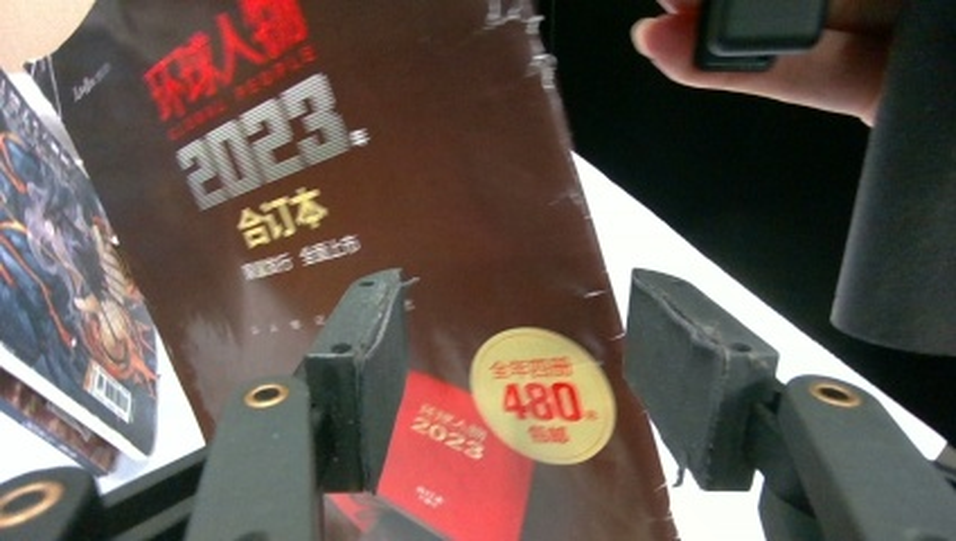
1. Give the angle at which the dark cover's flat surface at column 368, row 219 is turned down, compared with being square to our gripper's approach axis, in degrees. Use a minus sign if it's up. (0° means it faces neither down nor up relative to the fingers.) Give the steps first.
Normal (right, down, forward): x=-0.39, y=0.31, z=-0.87
Fingers: x=0.00, y=-0.30, z=0.95
Result: 2
